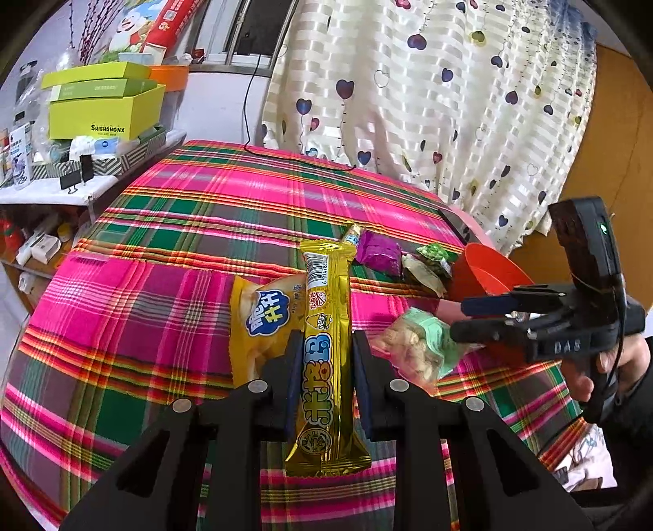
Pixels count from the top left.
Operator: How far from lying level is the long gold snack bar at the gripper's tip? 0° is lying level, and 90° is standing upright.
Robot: 12°
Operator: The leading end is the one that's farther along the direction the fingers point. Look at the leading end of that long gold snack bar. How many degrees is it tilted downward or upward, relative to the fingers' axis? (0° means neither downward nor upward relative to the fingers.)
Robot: upward by 38°
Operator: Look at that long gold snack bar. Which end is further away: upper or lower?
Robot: the upper end
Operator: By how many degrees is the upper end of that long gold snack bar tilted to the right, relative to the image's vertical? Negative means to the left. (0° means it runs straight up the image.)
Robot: 1
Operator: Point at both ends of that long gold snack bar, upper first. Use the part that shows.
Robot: <328, 239> and <324, 478>
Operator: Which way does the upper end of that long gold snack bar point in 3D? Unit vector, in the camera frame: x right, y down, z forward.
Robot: [0.01, -0.79, 0.62]
